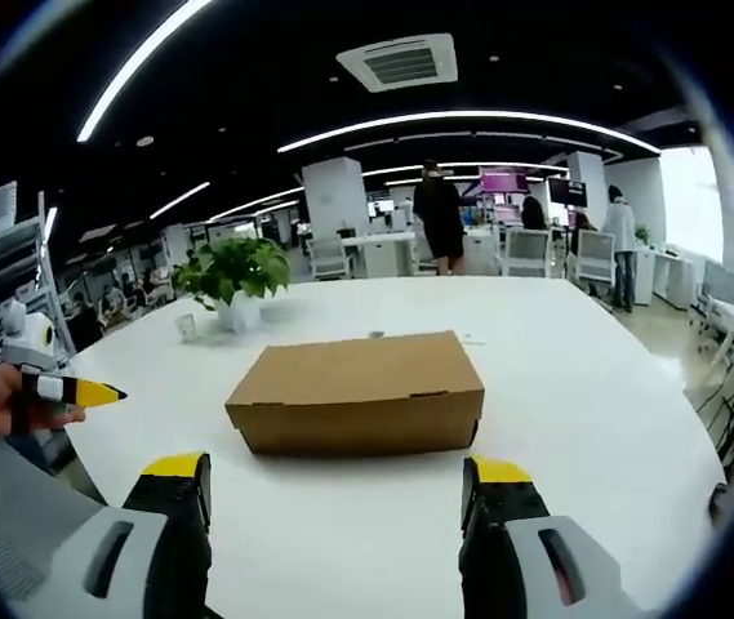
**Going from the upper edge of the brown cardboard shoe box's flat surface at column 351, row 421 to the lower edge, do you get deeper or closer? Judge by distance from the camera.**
deeper

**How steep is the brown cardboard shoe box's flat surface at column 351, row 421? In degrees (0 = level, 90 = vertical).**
87°

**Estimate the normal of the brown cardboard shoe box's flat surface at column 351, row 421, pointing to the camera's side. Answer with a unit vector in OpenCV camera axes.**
x=-0.03, y=0.36, z=-0.93

